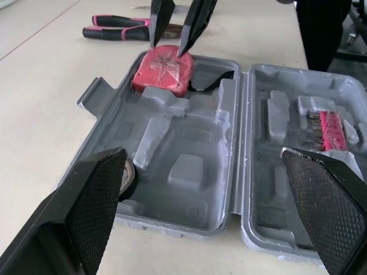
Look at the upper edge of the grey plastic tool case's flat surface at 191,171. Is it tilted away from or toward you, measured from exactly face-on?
away
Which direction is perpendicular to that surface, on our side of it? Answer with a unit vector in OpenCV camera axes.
[-0.01, -0.63, -0.77]
